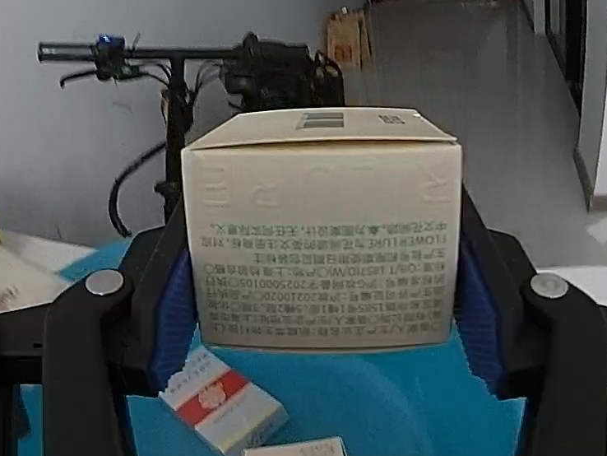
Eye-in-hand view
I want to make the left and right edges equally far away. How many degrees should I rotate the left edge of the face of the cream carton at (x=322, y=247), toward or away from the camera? turn it 3 degrees toward the camera
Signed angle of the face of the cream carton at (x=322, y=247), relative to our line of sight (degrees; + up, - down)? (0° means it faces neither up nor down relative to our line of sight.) -19
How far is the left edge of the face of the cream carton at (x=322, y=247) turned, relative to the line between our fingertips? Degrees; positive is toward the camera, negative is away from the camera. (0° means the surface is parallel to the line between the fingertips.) -3
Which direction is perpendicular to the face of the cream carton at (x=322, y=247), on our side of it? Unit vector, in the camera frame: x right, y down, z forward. [-0.08, 0.29, -0.96]
